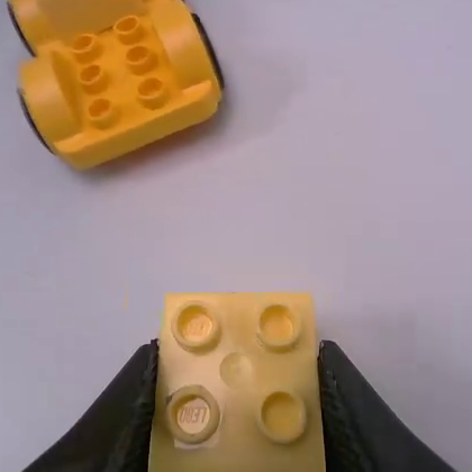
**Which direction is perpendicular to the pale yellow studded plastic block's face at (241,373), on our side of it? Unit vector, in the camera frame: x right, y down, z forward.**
[-0.06, -0.42, -0.91]

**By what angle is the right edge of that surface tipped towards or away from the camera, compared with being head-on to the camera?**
3 degrees towards the camera.

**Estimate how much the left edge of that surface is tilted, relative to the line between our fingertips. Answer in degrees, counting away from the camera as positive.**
2

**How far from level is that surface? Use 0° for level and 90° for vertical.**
7 degrees.

